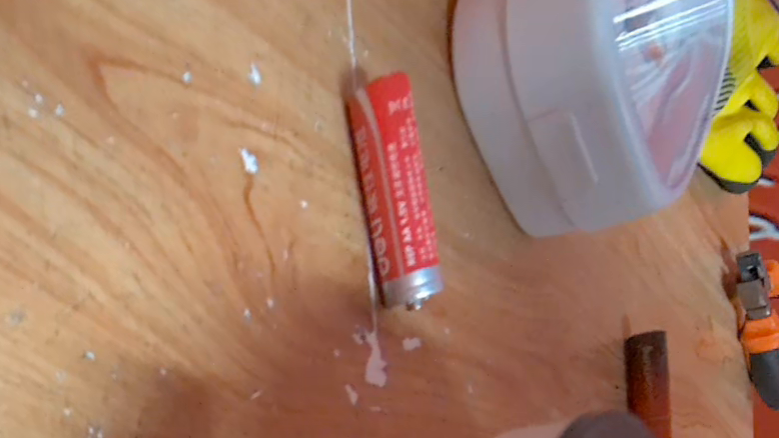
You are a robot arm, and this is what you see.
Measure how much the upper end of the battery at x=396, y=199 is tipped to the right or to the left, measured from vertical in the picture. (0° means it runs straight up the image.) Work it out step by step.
Ends: upper x=377, y=78; lower x=414, y=309
Result: left by 9°

